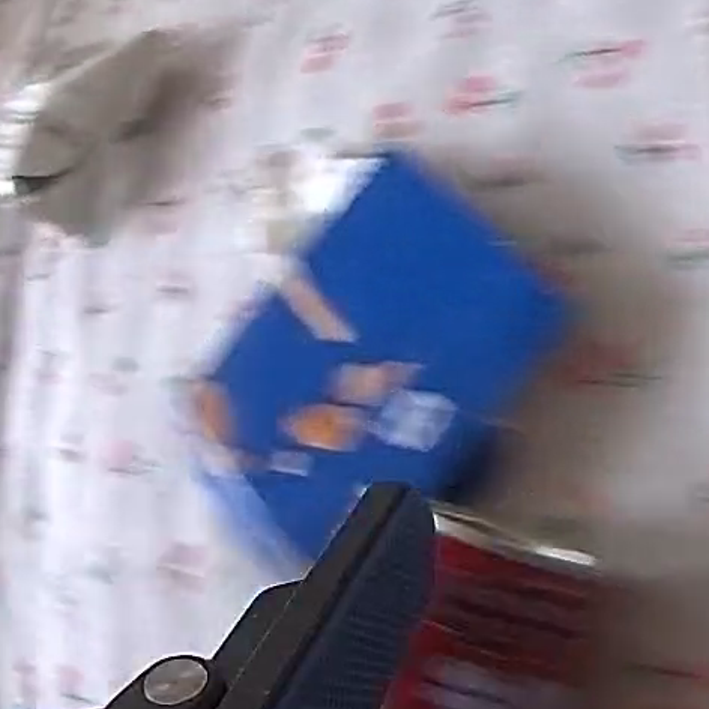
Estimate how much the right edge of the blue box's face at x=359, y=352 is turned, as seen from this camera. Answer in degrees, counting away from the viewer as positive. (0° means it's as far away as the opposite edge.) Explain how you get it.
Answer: Normal (right, down, forward): x=-0.52, y=-0.22, z=-0.83
Result: -32
